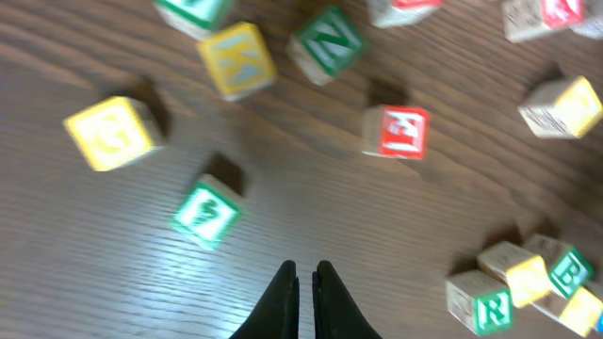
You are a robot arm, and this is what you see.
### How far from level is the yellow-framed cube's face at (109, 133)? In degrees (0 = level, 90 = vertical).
0°

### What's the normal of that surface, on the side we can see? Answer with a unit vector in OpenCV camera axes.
(0.18, 0.10, -0.98)

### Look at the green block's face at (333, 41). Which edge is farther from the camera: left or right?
Right

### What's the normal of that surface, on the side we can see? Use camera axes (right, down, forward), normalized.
(0.17, 0.10, -0.98)

